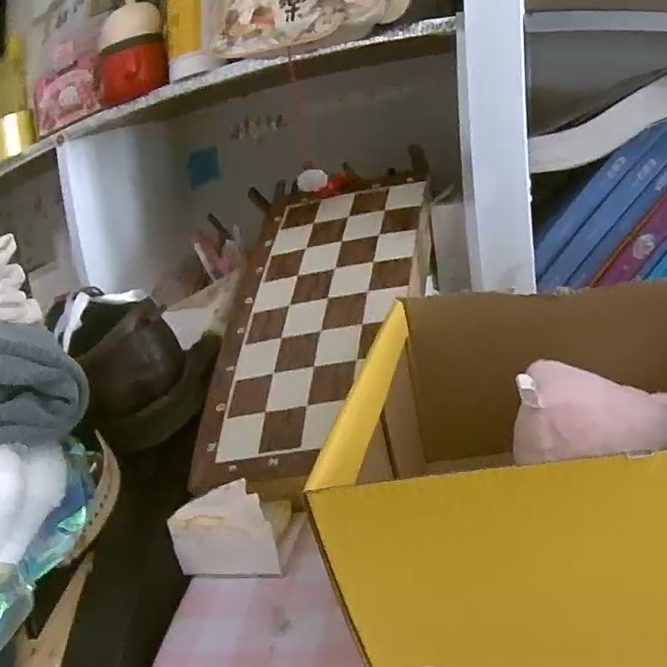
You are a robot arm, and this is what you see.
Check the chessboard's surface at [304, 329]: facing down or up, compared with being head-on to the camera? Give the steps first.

Normal (right, down, forward): (-0.32, -0.65, -0.69)
Result: Up

